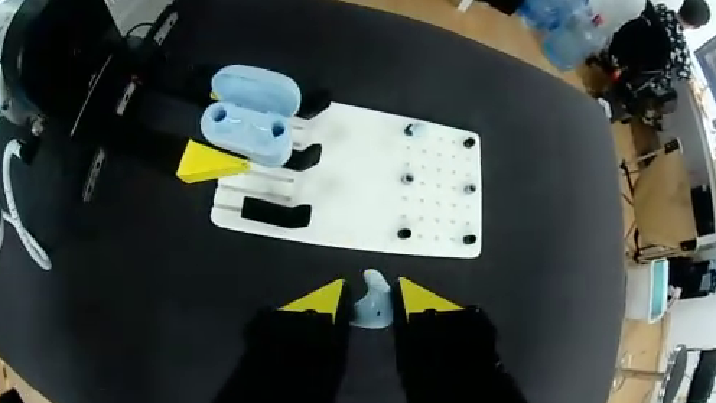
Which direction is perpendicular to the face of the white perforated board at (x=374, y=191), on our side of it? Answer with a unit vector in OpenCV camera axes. [0.20, -0.21, -0.96]
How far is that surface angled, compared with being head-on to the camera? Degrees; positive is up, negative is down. 14
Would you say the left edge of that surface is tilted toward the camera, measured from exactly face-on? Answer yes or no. Yes
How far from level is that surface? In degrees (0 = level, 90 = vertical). 0 degrees
